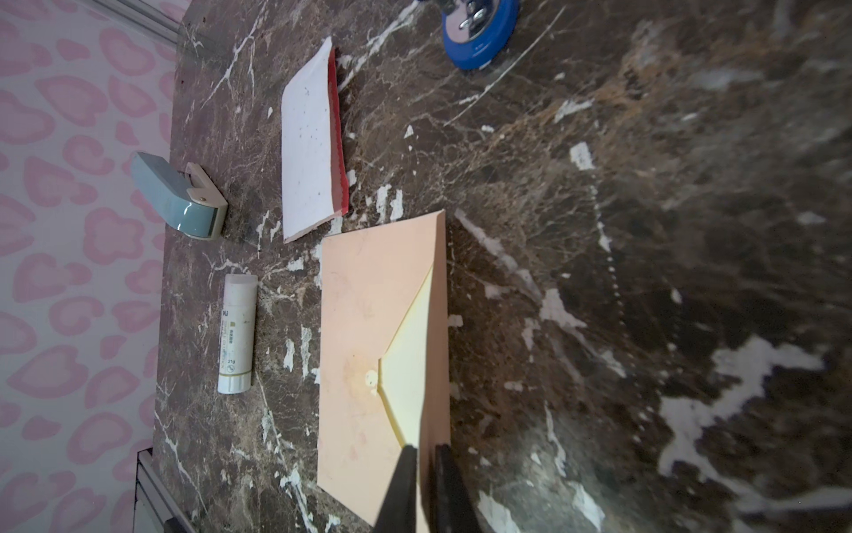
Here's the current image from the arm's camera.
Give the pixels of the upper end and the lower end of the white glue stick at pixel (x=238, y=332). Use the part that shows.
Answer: (x=242, y=274) and (x=233, y=393)
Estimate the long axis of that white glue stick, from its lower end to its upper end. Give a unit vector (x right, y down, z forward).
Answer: (0.06, -1.00, 0.04)
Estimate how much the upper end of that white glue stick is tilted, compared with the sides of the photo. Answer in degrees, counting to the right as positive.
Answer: 4
